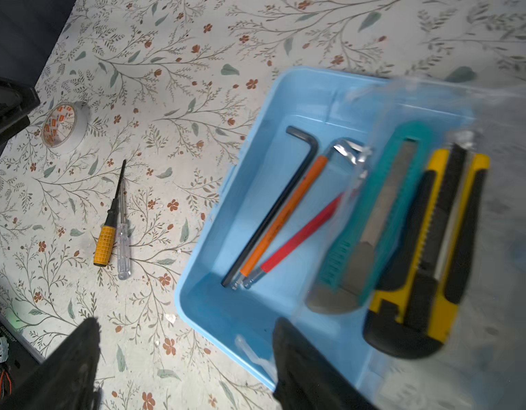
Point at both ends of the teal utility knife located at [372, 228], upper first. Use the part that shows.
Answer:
[423, 122] and [327, 320]
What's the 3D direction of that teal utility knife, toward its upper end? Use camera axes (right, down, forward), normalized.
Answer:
x=0.47, y=-0.84, z=0.25
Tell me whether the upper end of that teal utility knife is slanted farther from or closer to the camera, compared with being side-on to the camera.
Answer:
farther from the camera
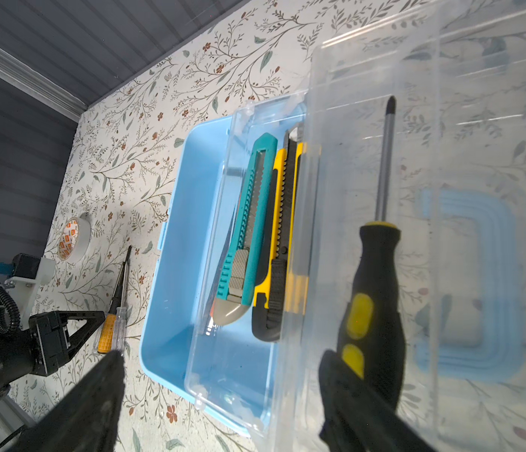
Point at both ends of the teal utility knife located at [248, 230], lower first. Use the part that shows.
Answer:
[229, 328] and [266, 133]
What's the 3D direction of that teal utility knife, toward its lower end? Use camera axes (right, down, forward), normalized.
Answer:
x=-0.17, y=0.95, z=-0.27
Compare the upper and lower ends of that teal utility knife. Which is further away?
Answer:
the upper end
